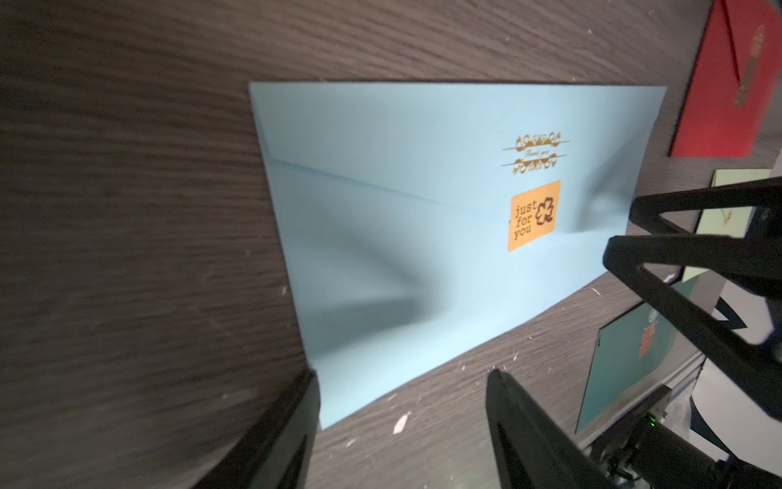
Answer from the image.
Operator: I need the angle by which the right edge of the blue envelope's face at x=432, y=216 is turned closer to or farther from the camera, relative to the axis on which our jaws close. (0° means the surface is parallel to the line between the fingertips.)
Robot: farther by 29 degrees
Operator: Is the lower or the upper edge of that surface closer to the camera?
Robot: upper
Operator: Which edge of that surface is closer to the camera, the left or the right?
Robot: left
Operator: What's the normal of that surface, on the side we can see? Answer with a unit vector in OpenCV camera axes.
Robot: [0.47, 0.30, -0.83]
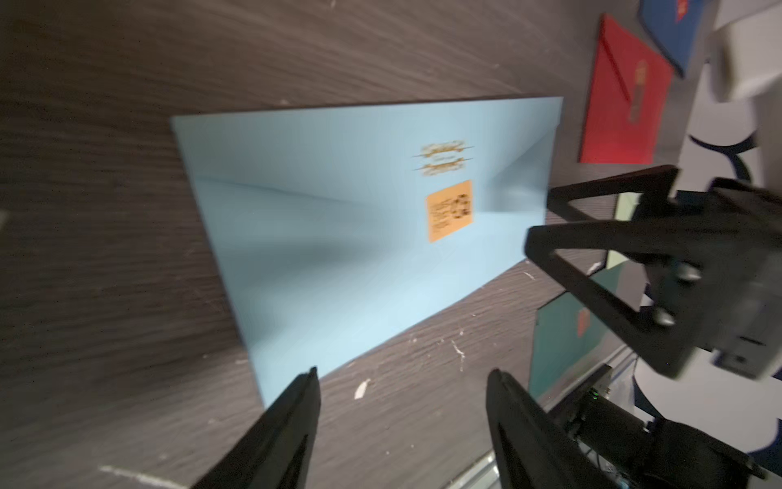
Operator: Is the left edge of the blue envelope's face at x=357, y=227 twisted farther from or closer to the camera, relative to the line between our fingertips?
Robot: closer
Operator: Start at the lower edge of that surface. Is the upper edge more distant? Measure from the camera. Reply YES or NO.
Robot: NO
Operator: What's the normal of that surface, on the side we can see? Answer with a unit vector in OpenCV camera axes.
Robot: [0.57, 0.23, -0.79]
